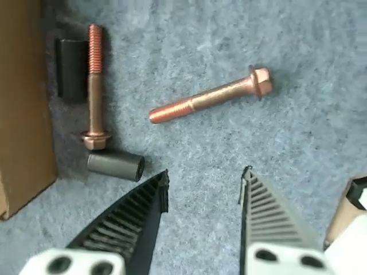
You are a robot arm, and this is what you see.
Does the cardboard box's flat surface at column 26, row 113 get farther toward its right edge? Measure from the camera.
Yep

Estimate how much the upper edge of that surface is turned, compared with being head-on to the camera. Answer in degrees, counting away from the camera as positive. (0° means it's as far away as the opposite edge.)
-7

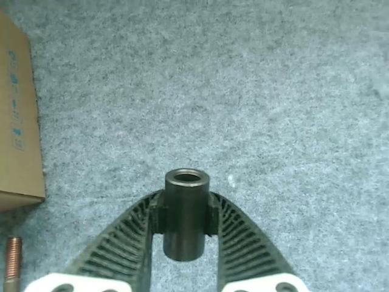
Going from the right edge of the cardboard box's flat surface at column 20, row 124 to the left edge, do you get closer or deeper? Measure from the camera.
Closer

